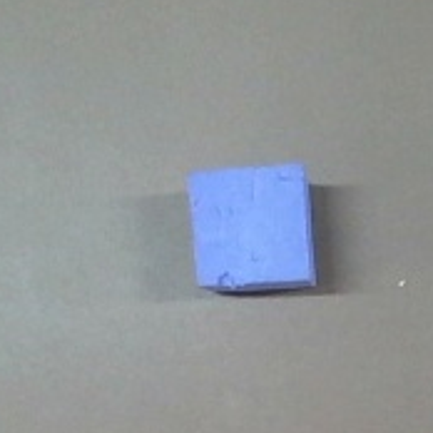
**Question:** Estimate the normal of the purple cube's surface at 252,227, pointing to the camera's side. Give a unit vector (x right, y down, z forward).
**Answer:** (-0.16, -0.12, -0.98)

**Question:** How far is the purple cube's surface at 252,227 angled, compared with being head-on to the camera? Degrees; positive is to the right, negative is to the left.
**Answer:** -7

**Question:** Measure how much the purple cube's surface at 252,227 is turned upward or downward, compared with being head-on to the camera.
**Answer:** Upward by 7°

